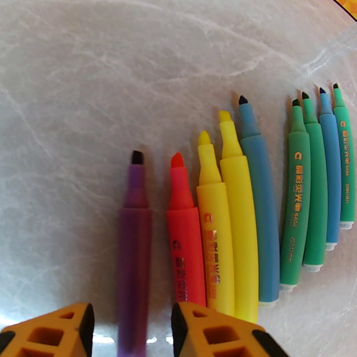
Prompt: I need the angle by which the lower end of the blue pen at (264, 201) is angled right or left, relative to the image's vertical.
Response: 7 deg right.

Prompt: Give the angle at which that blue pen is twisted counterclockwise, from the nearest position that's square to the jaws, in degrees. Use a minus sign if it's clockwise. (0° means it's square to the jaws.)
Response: 9

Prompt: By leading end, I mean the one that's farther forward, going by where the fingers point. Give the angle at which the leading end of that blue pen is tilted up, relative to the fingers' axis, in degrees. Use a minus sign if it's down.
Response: 57

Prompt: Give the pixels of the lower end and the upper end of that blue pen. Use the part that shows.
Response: (268, 307) and (240, 96)

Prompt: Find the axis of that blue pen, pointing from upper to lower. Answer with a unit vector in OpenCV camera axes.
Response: x=0.16, y=0.98, z=-0.10

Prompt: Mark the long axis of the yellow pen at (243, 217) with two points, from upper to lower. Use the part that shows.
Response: (223, 110) and (245, 324)

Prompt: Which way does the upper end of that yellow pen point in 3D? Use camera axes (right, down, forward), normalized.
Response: x=-0.14, y=-0.98, z=0.10

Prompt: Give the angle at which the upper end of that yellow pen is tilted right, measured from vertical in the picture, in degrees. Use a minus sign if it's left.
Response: -6

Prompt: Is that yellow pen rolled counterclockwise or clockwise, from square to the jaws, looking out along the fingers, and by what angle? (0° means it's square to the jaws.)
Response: 8 deg counterclockwise.

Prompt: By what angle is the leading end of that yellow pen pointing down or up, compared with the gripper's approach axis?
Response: 57 deg up.

